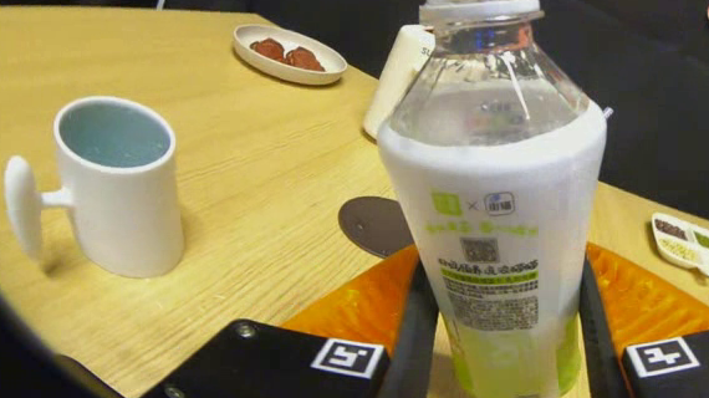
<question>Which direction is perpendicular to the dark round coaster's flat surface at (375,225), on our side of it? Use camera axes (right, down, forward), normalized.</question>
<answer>[0.24, -0.73, -0.64]</answer>
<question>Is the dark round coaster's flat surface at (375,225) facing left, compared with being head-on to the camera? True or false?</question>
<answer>False</answer>
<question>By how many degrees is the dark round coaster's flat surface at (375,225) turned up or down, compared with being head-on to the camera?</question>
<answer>45° up</answer>
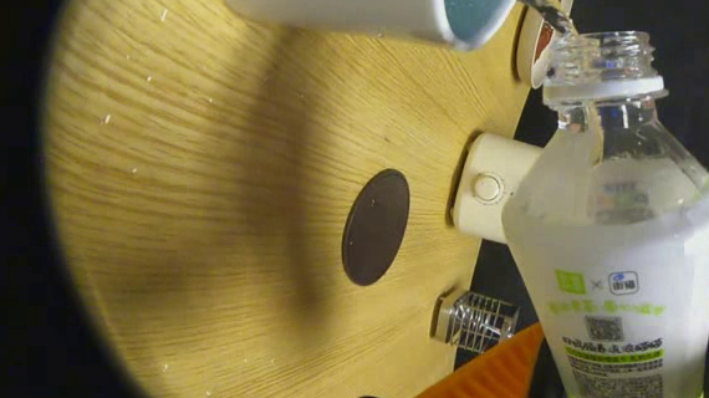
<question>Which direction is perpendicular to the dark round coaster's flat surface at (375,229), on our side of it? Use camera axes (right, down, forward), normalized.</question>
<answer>[0.80, 0.29, -0.52]</answer>
